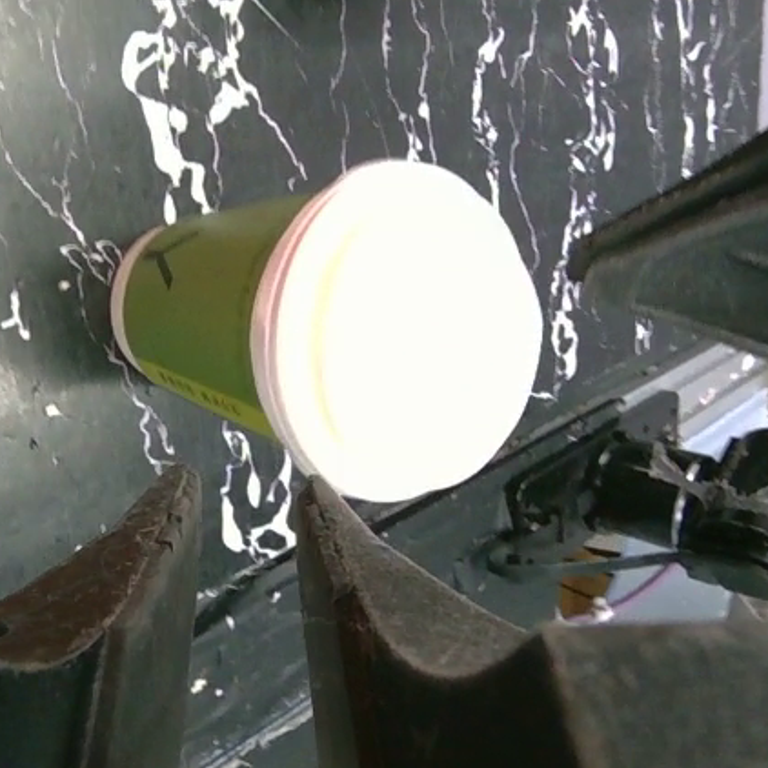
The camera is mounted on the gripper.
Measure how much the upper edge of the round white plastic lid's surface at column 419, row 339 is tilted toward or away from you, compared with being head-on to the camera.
0 degrees

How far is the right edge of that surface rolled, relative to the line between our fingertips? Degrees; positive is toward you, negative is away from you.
-31

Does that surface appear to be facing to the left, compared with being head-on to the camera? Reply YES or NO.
NO

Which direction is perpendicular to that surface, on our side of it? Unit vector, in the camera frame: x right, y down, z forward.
[0.65, 0.05, -0.76]

